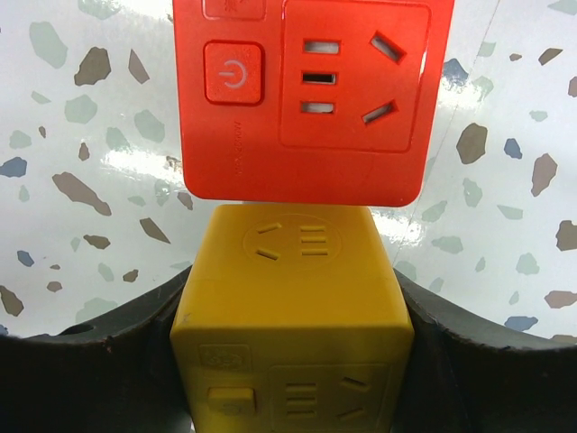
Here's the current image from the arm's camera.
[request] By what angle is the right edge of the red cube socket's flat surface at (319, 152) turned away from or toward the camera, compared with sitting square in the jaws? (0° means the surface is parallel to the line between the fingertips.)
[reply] 2 degrees away
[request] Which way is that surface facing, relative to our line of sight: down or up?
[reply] Down
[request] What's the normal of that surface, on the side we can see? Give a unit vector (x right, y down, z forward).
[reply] (0.01, 0.34, -0.94)
